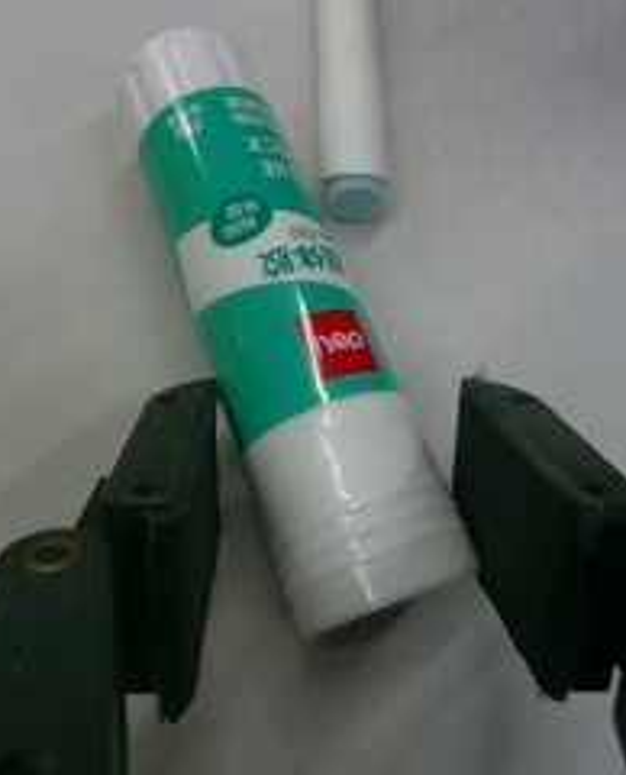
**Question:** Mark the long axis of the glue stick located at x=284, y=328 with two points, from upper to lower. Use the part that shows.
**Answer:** x=177, y=30 and x=385, y=608

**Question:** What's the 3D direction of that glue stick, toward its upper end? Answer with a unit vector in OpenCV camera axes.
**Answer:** [-0.33, -0.91, 0.27]

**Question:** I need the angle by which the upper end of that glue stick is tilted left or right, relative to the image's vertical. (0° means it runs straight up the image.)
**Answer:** Left by 20°.

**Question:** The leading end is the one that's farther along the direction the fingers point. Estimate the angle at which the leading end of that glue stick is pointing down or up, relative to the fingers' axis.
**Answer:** Up by 54°.

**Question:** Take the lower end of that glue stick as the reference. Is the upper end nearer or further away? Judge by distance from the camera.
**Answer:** Further away.

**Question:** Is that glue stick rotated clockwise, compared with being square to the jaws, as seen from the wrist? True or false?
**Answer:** False.

